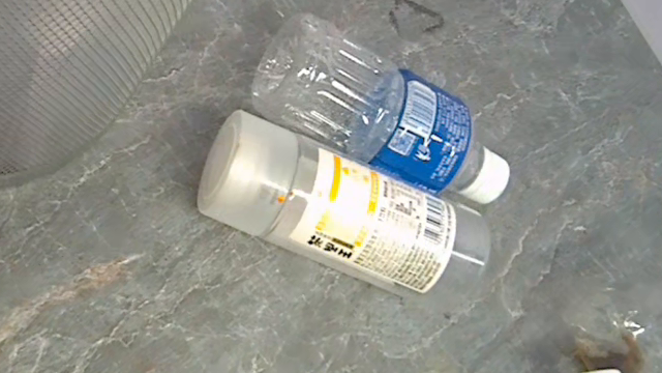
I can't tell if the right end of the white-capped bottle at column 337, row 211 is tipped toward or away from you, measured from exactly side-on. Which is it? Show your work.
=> Ends: right column 480, row 277; left column 209, row 153
Axis, left to right (right, down, forward): (0.86, 0.38, 0.35)
Result: away
